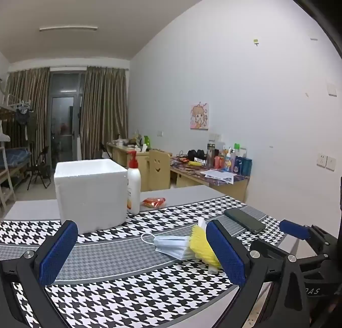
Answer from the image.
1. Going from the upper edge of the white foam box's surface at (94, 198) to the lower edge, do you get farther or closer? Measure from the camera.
Farther.
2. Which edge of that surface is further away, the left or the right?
Right.
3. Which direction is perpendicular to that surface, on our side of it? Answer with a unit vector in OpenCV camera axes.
x=0.62, y=0.23, z=-0.75
